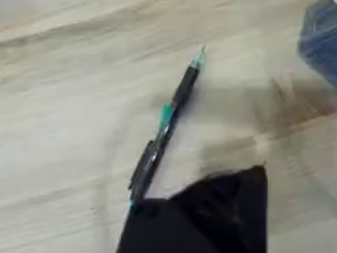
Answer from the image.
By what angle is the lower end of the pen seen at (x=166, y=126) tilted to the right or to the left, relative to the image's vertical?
left by 25°
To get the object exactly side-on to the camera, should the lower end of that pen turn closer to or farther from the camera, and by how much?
turn it closer to the camera by 1°
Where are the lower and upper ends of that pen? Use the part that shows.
(x=128, y=208) and (x=204, y=46)
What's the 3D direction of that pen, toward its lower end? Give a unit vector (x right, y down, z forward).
[-0.42, 0.91, 0.02]
